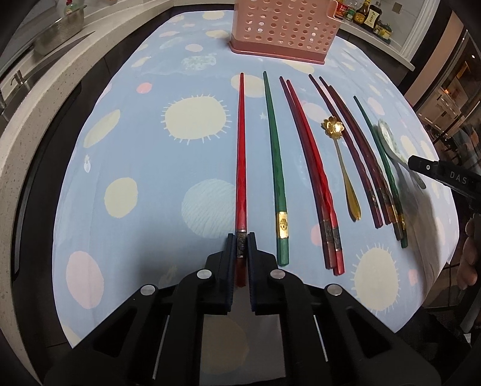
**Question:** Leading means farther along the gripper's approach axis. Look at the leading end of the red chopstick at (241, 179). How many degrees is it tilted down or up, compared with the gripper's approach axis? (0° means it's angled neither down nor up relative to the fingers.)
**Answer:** Up by 50 degrees.

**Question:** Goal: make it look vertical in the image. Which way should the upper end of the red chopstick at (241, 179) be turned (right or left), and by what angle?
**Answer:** 0 degrees.

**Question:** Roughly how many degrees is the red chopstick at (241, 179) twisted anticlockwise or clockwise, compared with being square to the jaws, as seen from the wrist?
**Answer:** 0 degrees.

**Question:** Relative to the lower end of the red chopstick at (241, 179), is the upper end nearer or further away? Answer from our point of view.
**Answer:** Further away.

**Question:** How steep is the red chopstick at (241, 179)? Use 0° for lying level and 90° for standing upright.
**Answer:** 1 degree.

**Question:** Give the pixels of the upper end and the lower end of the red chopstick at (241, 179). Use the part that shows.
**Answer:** (241, 72) and (240, 286)

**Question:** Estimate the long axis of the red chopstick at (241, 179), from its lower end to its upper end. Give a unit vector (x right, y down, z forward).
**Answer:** (0.01, -0.91, 0.41)

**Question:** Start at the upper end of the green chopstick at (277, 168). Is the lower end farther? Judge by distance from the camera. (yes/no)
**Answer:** No.

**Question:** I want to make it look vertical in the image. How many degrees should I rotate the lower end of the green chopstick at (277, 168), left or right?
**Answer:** Turn it left by 6 degrees.

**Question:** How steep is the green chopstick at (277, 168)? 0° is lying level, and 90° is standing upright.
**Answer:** 1 degree.

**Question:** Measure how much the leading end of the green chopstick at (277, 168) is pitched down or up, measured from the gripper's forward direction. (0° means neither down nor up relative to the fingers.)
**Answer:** Up by 50 degrees.

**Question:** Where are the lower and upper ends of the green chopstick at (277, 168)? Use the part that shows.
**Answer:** (283, 266) and (264, 71)

